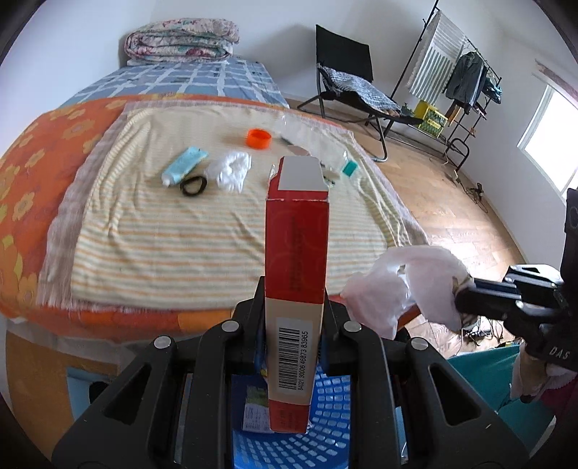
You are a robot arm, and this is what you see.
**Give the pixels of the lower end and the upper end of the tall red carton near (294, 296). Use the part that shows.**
(288, 432) and (299, 156)

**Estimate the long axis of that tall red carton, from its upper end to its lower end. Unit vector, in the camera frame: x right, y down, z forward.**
(-0.03, 0.99, 0.16)

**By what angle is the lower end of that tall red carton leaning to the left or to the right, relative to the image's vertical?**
2° to the left

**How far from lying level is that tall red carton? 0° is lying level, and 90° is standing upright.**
45°

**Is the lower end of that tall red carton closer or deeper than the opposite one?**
deeper

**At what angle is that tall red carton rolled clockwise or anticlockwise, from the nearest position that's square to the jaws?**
1° clockwise

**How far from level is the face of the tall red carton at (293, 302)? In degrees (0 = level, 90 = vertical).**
55°

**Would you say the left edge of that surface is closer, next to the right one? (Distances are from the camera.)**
no

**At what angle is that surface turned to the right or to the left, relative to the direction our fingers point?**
10° to the left

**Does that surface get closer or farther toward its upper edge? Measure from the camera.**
closer

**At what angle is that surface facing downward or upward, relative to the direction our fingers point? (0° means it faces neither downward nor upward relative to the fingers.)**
7° upward

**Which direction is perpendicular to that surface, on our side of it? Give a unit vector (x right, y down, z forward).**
(-0.16, 0.17, -0.97)

